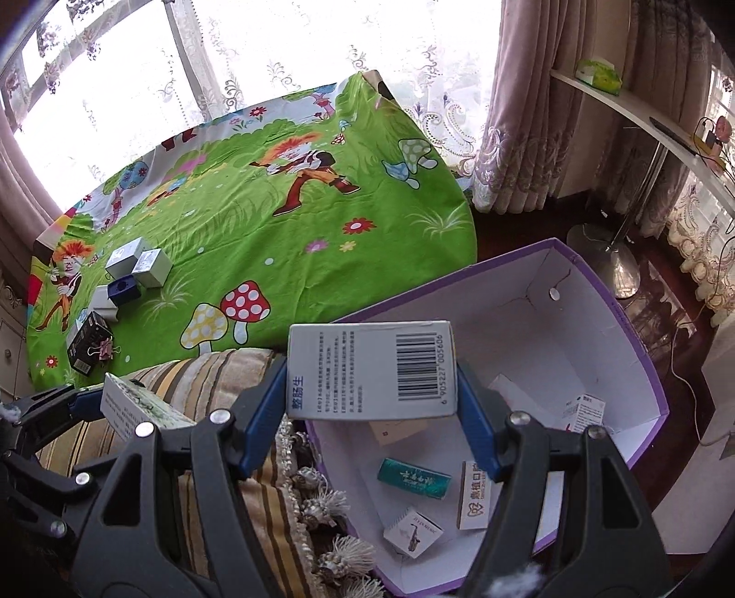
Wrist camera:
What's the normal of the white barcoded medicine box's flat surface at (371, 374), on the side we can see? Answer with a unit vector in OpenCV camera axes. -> x=-0.09, y=-0.40, z=-0.91
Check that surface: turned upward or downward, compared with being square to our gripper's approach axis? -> Up
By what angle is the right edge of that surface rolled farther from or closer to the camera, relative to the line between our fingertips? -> 5° closer
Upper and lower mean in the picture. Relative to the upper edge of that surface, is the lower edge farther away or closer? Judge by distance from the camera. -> Closer
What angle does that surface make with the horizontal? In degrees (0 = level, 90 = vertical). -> 9°
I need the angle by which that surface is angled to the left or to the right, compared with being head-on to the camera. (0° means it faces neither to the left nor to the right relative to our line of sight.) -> 4° left
